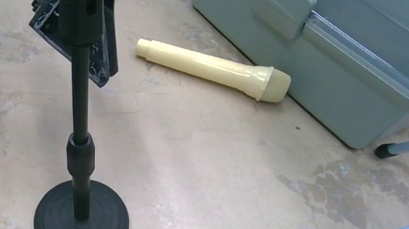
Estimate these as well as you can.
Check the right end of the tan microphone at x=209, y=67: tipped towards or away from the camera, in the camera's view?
Towards the camera
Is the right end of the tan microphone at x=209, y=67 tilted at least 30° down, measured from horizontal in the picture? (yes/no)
No
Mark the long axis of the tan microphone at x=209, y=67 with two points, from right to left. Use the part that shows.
x=287, y=90 and x=136, y=46
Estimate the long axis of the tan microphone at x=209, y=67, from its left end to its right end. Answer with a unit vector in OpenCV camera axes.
(0.93, 0.34, -0.10)
